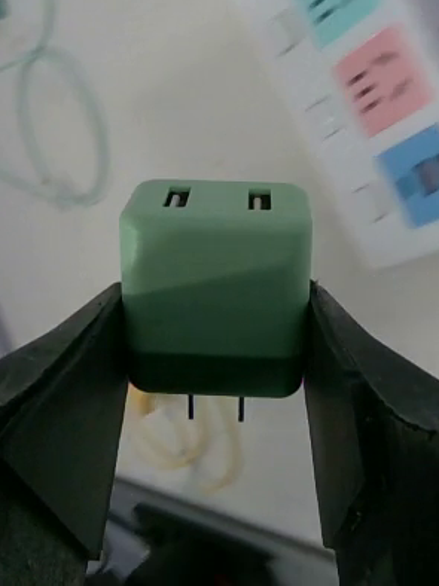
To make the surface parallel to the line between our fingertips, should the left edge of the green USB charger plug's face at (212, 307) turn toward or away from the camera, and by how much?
turn it toward the camera by 1 degree
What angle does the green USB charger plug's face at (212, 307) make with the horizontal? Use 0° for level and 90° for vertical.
43 degrees
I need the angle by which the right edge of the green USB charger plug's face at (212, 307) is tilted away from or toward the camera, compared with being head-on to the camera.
toward the camera by 4 degrees
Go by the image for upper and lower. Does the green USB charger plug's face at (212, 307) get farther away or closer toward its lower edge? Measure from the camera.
farther away
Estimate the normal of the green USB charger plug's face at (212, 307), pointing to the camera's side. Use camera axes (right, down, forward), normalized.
(-0.06, 0.41, -0.91)
